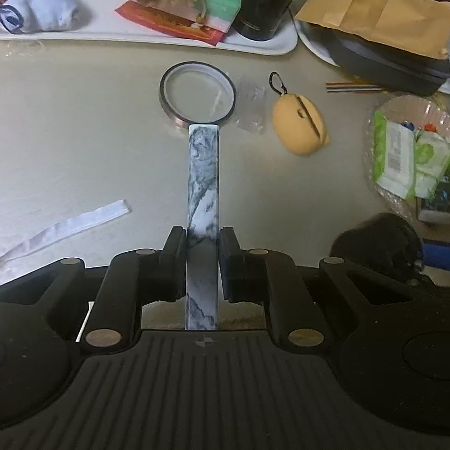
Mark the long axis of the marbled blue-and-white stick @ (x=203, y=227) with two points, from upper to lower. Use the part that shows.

(x=205, y=124) and (x=202, y=329)

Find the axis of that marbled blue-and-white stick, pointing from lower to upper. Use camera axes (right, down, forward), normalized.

(0.00, -0.99, 0.15)

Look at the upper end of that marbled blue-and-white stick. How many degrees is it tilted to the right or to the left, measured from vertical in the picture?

1 degree right.

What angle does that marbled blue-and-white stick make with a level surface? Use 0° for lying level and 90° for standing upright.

8 degrees.

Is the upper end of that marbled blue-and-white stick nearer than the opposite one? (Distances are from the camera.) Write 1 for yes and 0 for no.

0

